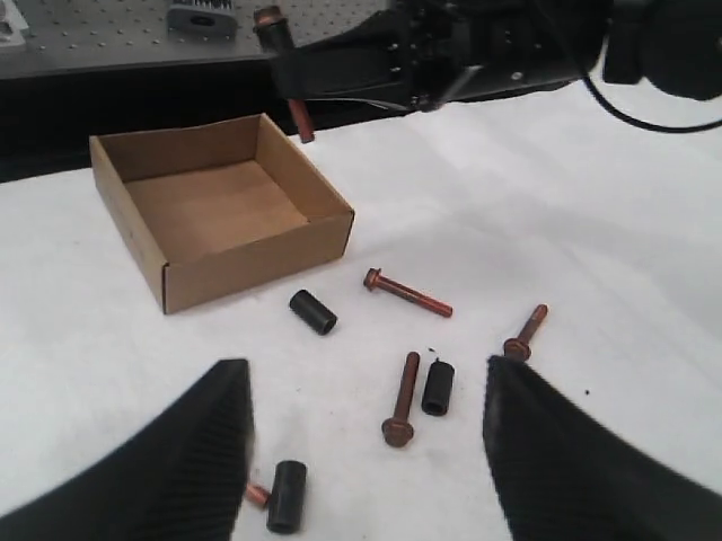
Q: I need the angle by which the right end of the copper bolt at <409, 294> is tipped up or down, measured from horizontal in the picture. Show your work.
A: Ends: right <452, 313>; left <366, 275>
Result: Down by 24°
